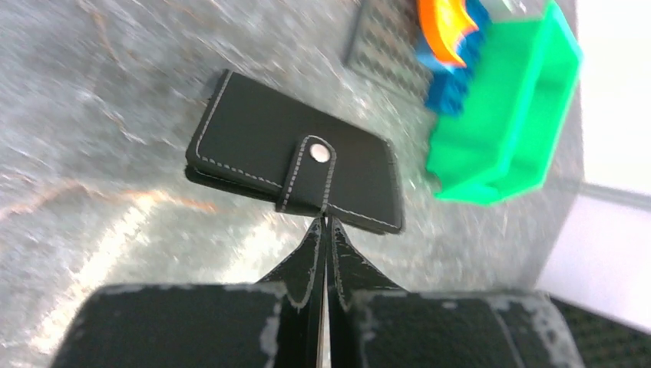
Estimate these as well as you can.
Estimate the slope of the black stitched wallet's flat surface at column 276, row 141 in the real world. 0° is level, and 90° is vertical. 42 degrees.
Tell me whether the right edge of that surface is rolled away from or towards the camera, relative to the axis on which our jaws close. Away.
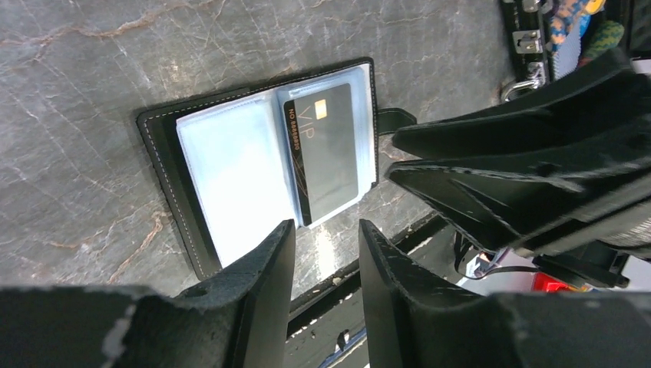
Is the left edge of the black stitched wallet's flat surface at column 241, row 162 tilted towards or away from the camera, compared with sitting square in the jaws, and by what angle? 37 degrees towards.
